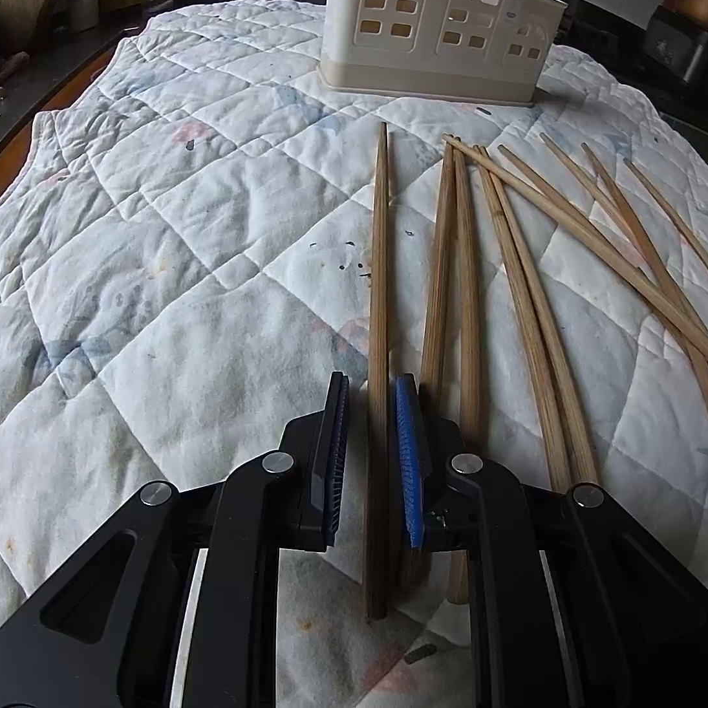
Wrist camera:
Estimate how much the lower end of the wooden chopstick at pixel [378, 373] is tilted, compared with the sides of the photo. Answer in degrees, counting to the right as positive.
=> -1
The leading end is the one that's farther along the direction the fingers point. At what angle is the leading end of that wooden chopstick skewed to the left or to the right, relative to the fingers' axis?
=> 2° right
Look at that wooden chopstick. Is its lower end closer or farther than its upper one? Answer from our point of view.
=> closer
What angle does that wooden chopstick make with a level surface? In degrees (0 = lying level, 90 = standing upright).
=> 1°
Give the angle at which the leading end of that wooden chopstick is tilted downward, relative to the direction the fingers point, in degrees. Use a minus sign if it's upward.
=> -36
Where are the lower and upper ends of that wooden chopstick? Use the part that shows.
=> [374, 619] and [381, 122]
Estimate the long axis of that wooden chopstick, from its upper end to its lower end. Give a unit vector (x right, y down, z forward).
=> (-0.05, 0.88, -0.48)
